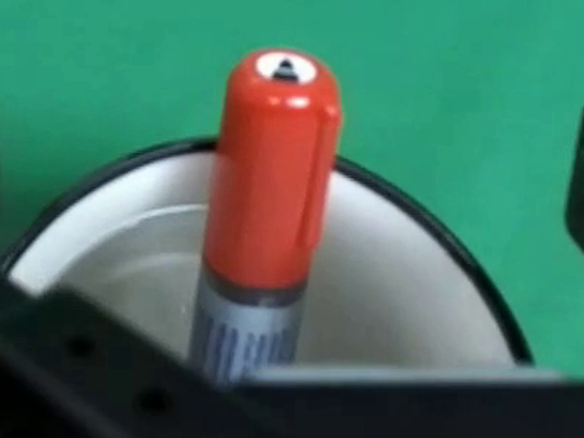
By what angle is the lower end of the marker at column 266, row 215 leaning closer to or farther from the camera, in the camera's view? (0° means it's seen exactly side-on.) 34 degrees farther
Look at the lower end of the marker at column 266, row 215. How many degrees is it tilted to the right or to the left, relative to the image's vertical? 10 degrees left
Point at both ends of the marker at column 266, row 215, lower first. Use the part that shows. column 235, row 387 and column 295, row 51
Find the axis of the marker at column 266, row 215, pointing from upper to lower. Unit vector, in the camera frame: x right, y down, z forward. x=-0.17, y=0.82, z=0.54
